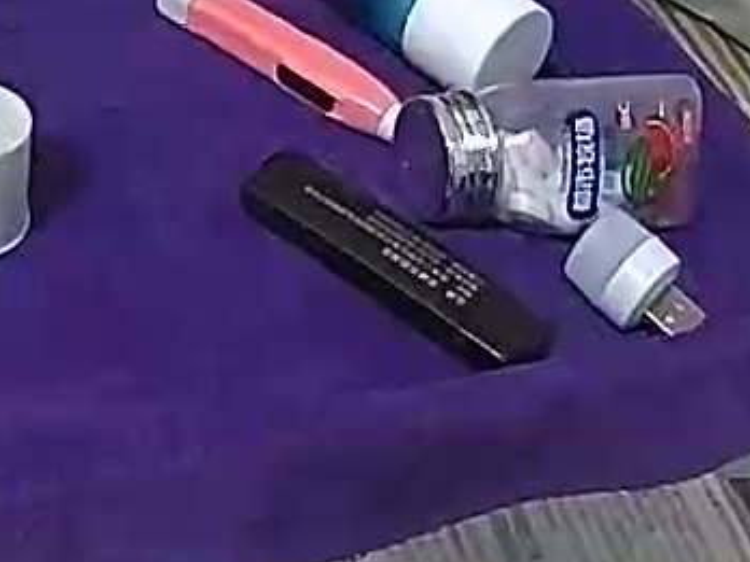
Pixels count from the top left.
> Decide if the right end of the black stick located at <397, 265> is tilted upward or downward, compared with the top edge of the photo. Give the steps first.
Ends: right <536, 366>; left <254, 168>
Result: downward
